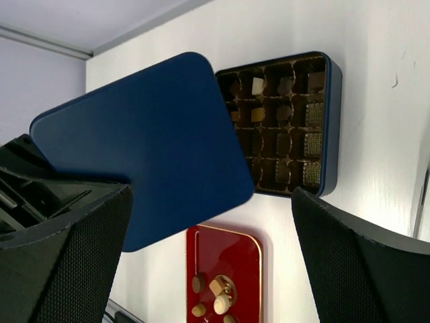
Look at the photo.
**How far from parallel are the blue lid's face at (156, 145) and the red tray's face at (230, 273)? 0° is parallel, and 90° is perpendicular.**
53°

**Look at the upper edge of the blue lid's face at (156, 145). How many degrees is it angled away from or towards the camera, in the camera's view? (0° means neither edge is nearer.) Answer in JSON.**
{"direction": "towards", "degrees": 16}

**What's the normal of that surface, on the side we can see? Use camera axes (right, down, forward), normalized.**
x=0.19, y=0.33, z=-0.93

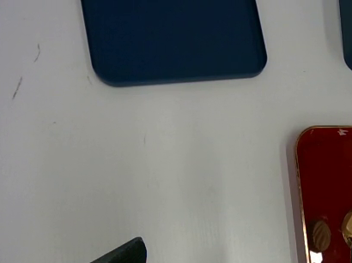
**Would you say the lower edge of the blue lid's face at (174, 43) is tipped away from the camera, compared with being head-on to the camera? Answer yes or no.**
no

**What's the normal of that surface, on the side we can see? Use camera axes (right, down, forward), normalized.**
x=0.02, y=-0.36, z=-0.93

